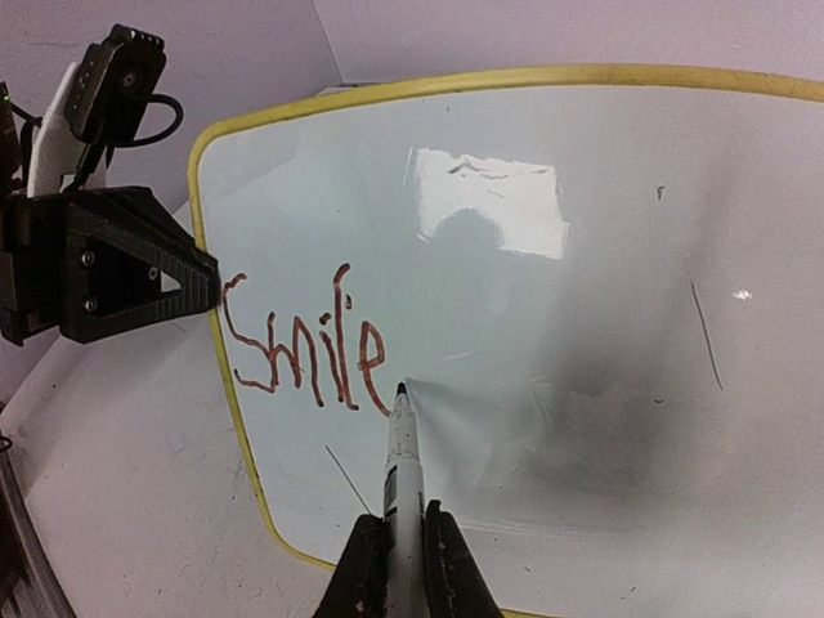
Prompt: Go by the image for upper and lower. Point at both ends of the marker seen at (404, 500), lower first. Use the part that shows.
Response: (405, 617) and (404, 383)

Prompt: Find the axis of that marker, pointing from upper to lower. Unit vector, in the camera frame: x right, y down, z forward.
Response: x=0.02, y=0.27, z=-0.96

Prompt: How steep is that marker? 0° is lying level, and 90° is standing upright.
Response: 34 degrees

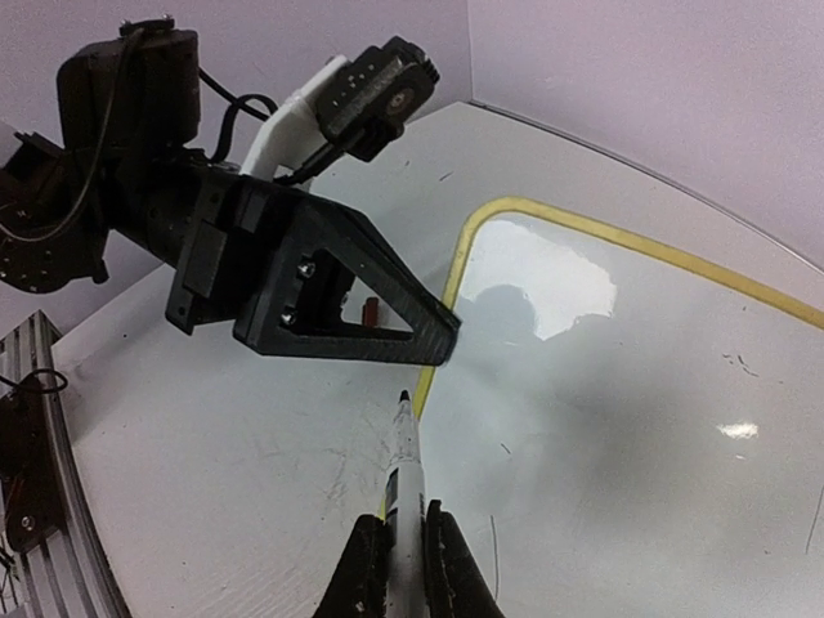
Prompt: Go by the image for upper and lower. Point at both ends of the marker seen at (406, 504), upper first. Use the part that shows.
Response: (406, 390) and (405, 617)

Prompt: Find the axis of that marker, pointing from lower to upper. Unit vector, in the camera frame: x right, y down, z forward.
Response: x=-0.01, y=-0.38, z=0.92

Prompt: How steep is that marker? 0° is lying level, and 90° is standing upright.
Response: 26 degrees

